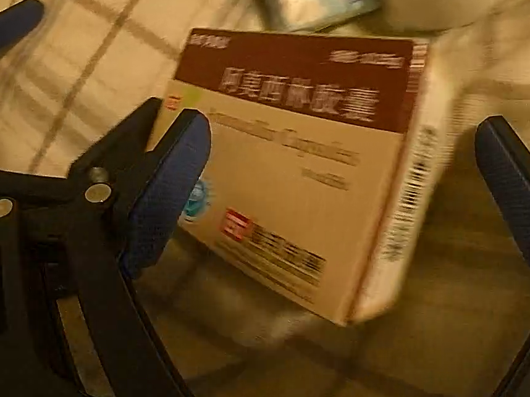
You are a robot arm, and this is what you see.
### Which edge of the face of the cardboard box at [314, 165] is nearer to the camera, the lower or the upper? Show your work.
Normal (right, down, forward): [-0.65, -0.10, -0.75]
Result: Lower

